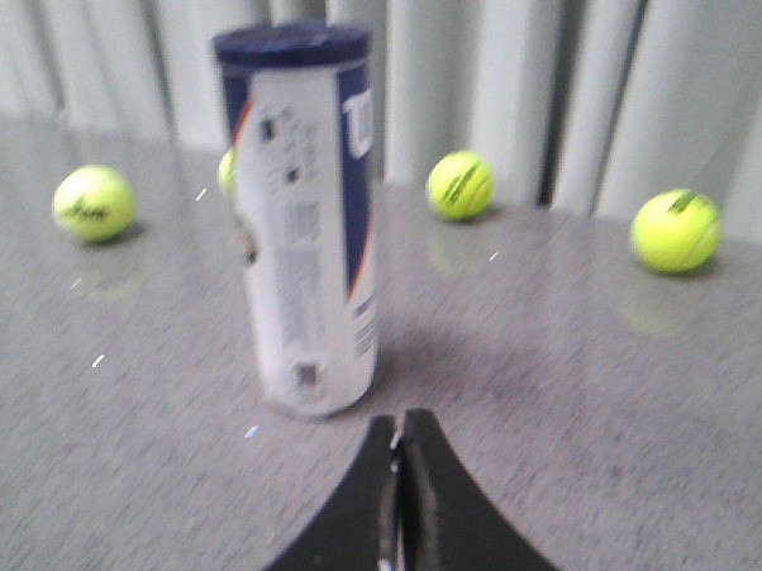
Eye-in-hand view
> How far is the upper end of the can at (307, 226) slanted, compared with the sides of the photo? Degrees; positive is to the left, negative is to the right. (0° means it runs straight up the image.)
5
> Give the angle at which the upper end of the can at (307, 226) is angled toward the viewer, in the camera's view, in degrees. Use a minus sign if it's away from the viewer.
30
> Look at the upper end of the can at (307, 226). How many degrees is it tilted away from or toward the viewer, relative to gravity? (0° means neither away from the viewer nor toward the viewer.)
Toward by 4°.
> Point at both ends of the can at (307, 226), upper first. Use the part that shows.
(289, 22) and (322, 415)
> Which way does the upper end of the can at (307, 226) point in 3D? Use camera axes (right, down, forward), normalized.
[-0.01, -0.84, -0.54]
